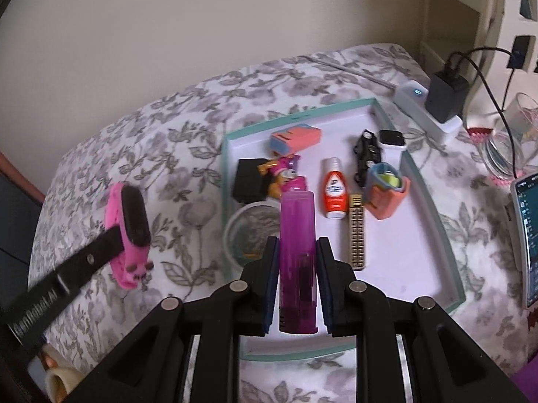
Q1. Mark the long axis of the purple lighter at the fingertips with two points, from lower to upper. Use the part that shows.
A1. (299,334) and (295,190)

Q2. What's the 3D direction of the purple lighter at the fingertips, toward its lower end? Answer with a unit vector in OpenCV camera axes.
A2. x=-0.01, y=0.96, z=-0.27

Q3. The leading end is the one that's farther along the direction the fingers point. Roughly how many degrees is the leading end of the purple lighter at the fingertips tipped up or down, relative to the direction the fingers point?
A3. 55° up

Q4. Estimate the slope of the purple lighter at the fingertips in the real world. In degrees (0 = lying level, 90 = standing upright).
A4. 10°

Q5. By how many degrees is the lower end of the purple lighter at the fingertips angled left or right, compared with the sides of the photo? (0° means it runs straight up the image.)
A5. 1° right

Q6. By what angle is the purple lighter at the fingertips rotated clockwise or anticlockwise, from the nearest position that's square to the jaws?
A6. 2° anticlockwise

